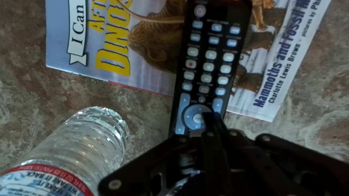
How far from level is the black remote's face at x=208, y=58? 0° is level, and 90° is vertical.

4 degrees

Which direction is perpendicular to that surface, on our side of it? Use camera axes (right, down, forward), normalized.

(-0.09, 0.31, -0.95)

